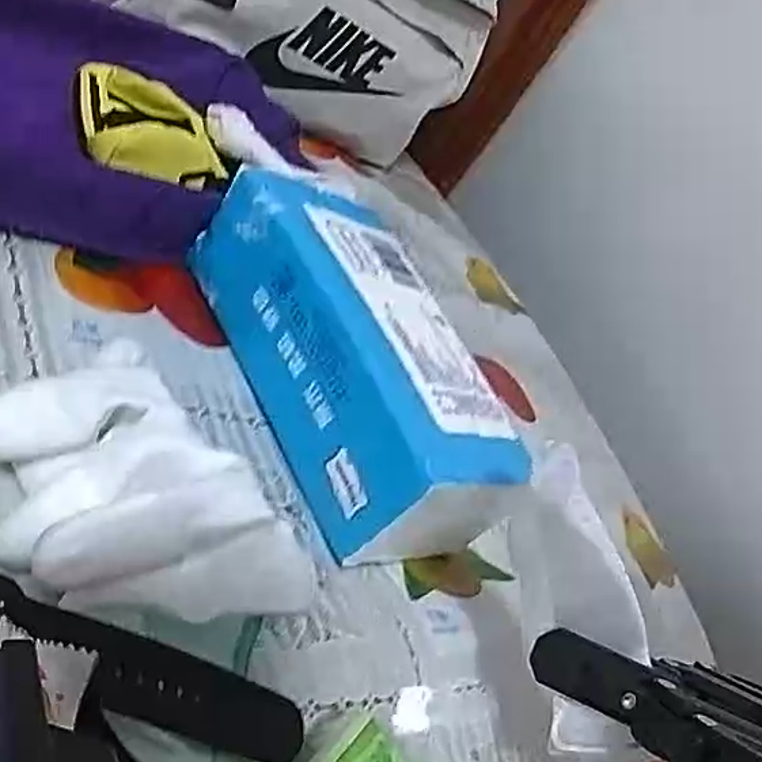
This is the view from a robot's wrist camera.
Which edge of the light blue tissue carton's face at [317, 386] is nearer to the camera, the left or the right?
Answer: The right edge
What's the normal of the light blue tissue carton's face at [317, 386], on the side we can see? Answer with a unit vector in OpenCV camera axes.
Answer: (-0.64, -0.03, -0.77)
